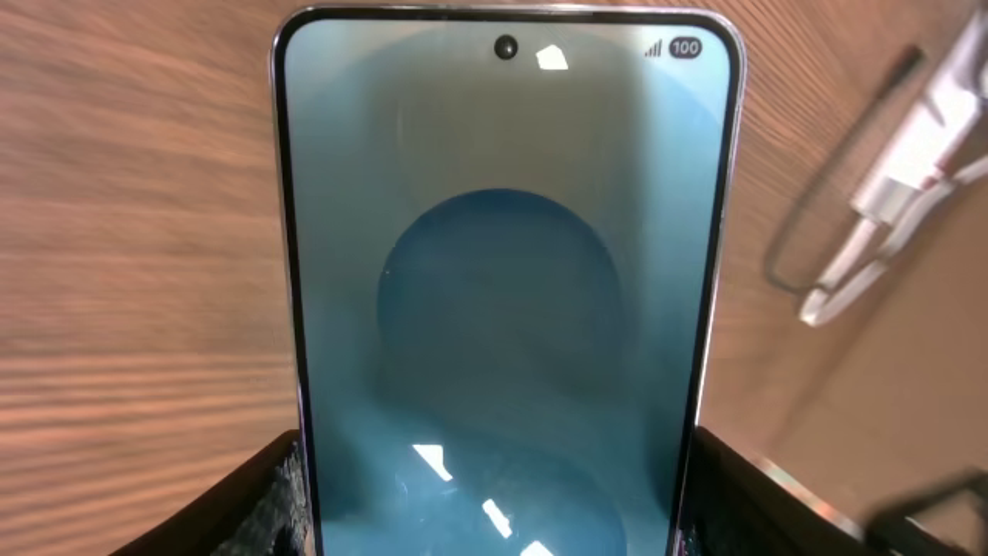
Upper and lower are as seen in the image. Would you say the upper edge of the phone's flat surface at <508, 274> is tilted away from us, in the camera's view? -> nope
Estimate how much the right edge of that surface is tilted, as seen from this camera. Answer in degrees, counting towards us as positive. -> -2
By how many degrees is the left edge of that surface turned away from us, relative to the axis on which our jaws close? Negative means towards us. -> -1
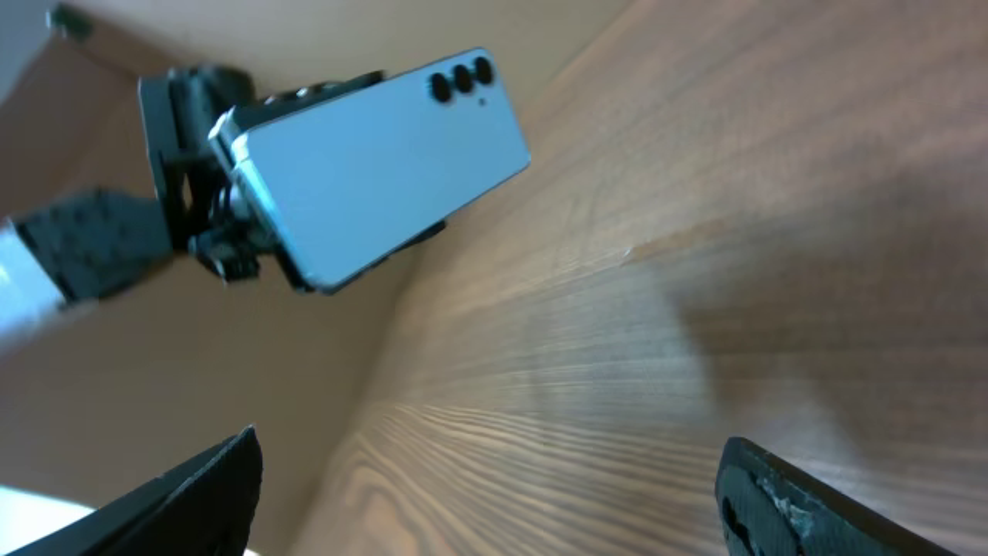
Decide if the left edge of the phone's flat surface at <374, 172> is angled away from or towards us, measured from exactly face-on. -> towards
